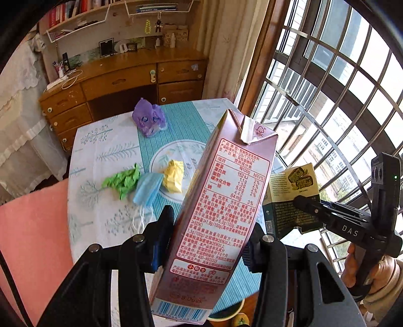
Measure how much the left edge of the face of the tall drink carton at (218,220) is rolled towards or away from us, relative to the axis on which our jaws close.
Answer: 5° towards
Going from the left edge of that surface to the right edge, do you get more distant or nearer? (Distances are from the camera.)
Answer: More distant
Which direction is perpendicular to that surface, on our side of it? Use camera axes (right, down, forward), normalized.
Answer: (0.10, -0.24, -0.97)
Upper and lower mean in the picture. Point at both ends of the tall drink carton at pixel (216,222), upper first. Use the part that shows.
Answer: (253,115) and (169,321)
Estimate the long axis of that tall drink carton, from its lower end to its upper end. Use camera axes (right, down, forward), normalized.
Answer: (0.37, -0.89, 0.26)
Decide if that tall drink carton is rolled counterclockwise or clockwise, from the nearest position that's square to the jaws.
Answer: CW
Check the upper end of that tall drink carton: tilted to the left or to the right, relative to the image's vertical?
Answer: Right
